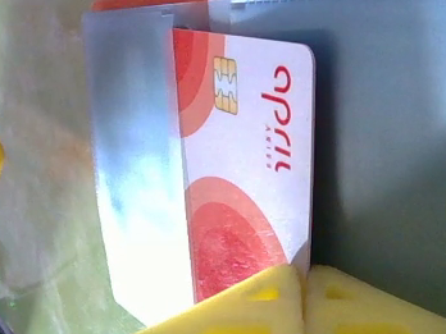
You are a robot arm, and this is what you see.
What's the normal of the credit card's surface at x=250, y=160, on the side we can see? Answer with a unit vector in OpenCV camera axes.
[-0.82, 0.22, -0.53]
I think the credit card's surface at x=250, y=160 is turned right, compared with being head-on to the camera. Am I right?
No
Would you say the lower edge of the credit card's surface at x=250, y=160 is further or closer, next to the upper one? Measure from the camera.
Further
